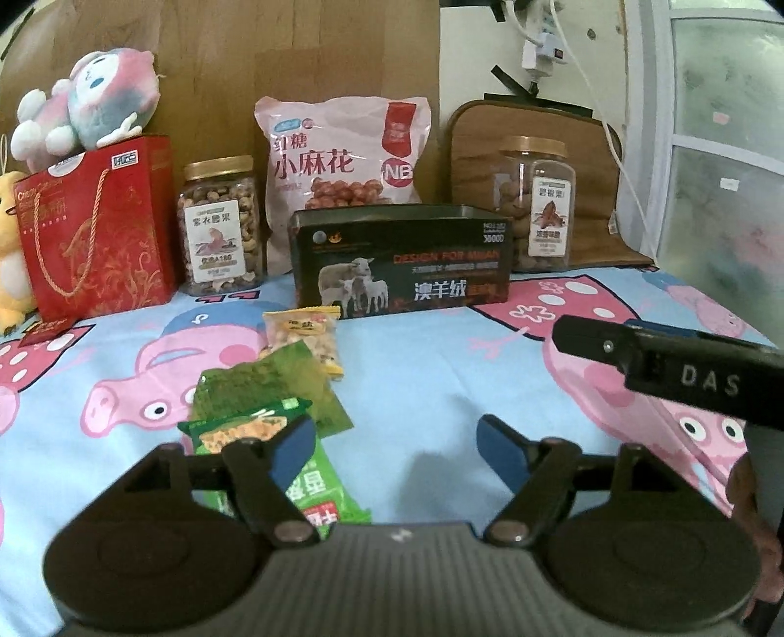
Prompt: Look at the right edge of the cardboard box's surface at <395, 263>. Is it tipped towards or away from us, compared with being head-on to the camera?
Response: away

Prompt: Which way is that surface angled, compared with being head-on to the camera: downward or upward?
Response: down

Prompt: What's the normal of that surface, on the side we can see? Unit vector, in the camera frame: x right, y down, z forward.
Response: x=0.23, y=0.38, z=-0.90

